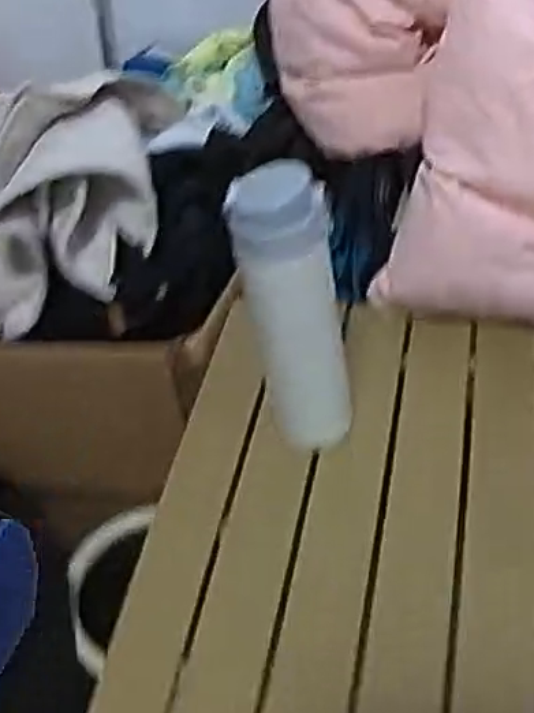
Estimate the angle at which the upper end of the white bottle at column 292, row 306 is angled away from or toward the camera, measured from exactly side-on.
40 degrees toward
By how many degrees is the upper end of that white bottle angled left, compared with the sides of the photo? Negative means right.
10
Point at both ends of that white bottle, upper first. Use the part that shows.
column 267, row 161 and column 319, row 451
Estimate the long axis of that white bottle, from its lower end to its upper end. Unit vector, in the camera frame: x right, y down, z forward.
(-0.16, -0.73, -0.66)
